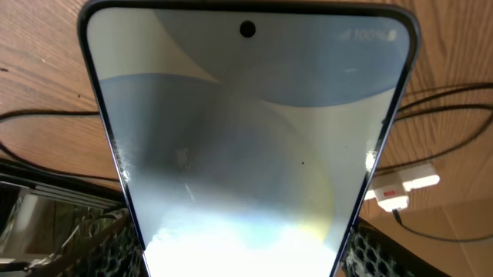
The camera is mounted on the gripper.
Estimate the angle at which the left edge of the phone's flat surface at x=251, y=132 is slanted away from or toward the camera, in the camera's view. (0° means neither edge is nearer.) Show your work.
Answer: Normal (right, down, forward): (-0.04, 0.48, -0.88)
Result: Away from the camera by 1 deg
